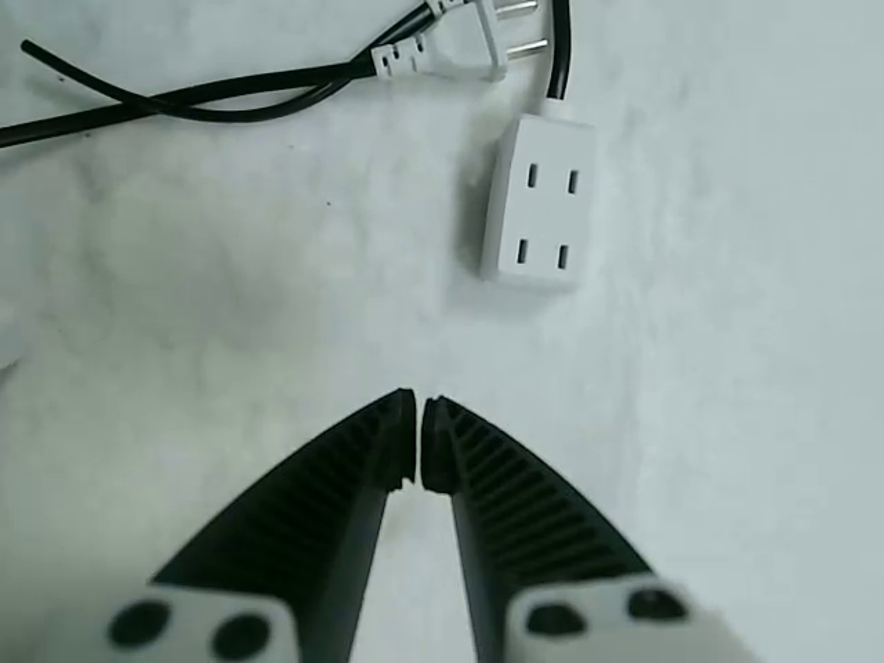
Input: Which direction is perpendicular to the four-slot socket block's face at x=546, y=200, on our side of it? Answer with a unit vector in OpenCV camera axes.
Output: (0.10, -0.02, -1.00)
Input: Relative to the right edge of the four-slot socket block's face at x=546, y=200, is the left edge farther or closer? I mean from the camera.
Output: closer
